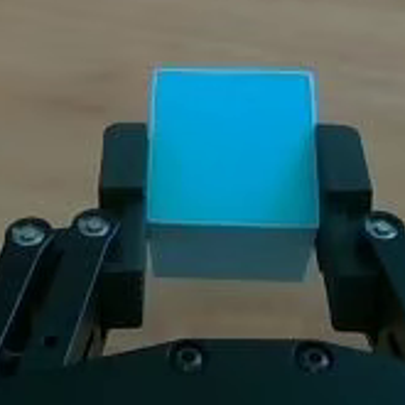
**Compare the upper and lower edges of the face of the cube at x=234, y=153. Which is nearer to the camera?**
The lower edge

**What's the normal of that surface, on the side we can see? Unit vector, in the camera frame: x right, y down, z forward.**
(-0.02, -0.41, -0.91)

